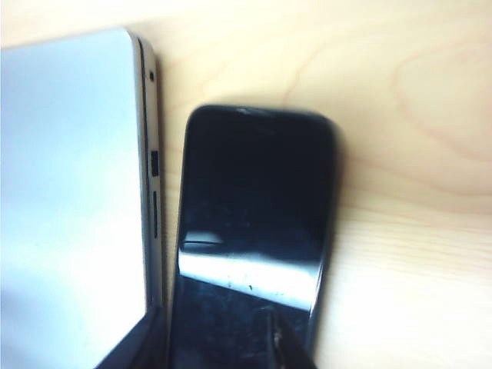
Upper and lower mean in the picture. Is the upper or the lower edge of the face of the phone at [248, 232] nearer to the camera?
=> Upper
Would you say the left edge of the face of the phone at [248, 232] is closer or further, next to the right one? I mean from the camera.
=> Further
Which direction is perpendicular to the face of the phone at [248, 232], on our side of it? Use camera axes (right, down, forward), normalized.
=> [-0.43, 0.09, -0.90]
